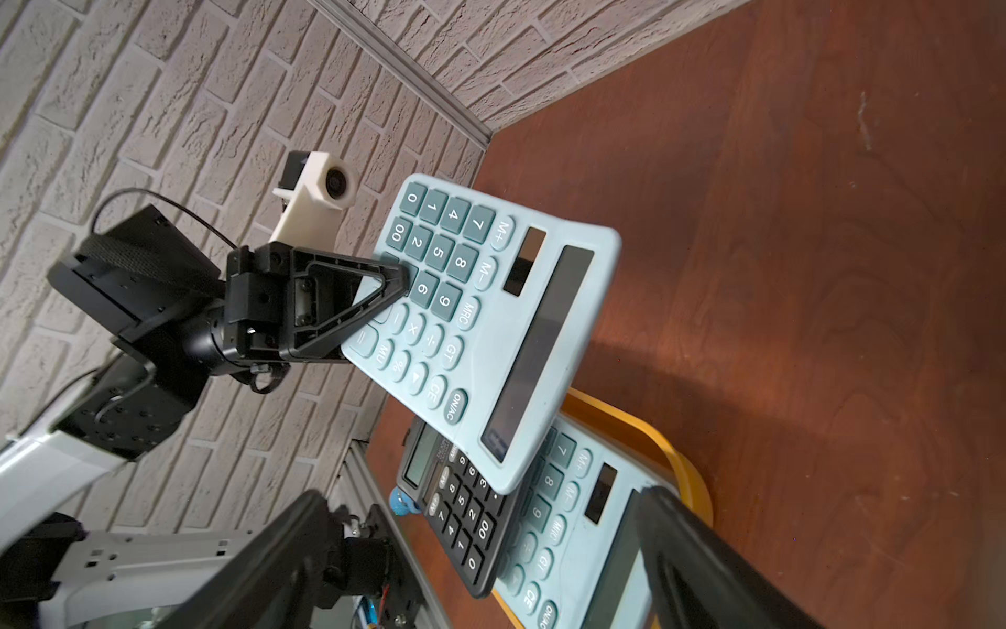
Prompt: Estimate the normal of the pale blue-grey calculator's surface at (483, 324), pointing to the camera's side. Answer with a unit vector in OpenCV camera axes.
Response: (-0.49, -0.23, -0.84)

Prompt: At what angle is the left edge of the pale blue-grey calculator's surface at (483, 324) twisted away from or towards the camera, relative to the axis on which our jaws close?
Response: 32 deg away

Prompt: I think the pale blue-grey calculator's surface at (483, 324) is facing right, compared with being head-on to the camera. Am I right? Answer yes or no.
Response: no

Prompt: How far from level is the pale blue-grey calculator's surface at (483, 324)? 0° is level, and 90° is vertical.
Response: 22 deg

